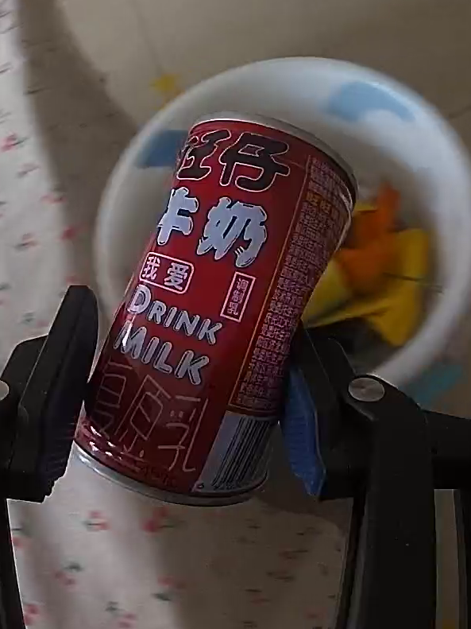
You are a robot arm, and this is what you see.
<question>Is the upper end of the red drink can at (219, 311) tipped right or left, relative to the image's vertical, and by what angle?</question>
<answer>19 degrees right</answer>
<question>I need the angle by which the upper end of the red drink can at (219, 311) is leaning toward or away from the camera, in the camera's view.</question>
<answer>7 degrees away from the camera</answer>
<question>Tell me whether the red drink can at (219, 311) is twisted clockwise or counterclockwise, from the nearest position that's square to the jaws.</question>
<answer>Clockwise</answer>
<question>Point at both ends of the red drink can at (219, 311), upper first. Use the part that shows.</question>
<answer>(279, 123) and (151, 495)</answer>
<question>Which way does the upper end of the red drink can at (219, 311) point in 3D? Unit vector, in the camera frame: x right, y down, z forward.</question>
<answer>[0.31, -0.95, 0.11]</answer>
